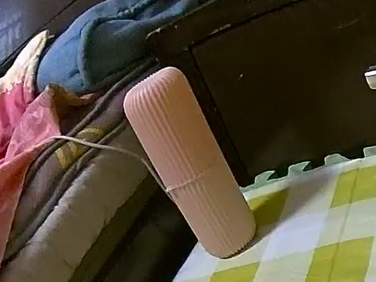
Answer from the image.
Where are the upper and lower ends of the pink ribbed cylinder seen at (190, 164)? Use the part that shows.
(147, 77) and (238, 252)
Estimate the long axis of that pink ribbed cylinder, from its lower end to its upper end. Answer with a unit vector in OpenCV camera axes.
(-0.47, -0.84, -0.28)
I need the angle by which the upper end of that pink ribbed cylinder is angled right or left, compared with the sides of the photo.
left by 27 deg
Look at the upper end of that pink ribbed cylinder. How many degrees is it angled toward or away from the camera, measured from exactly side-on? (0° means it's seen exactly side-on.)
toward by 20 deg
